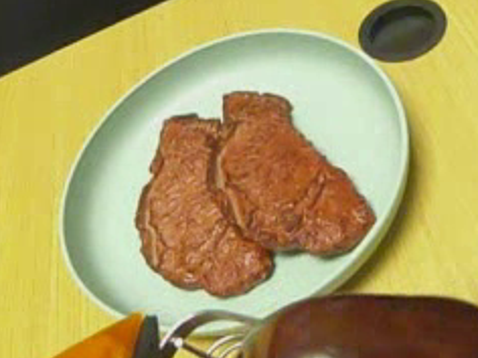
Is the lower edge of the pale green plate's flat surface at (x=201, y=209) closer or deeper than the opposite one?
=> closer
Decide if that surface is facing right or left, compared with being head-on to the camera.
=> left
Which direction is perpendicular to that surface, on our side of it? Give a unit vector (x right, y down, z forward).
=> [-0.48, -0.39, -0.78]
